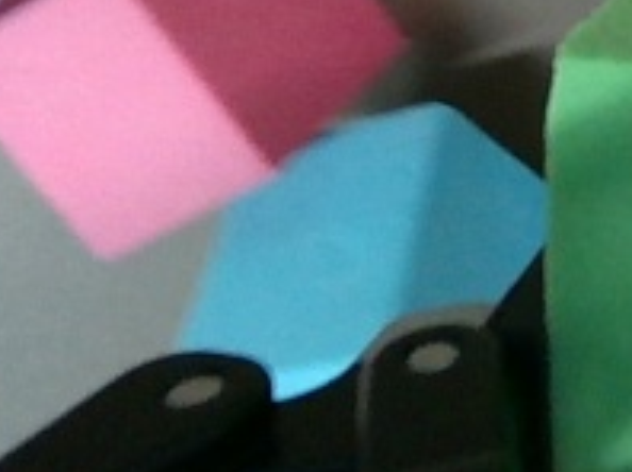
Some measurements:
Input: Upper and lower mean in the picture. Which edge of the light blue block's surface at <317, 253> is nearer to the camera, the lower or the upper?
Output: the lower edge
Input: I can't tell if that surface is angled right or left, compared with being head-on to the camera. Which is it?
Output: left
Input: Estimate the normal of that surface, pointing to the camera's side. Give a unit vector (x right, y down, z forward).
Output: (-0.66, -0.43, -0.61)
